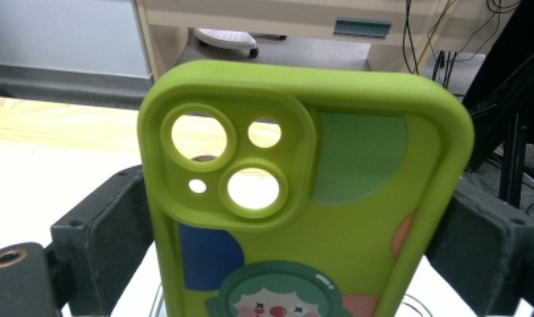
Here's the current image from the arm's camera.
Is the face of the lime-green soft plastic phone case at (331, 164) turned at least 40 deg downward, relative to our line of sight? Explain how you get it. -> Normal (right, down, forward): x=-0.01, y=0.49, z=-0.87
Result: no
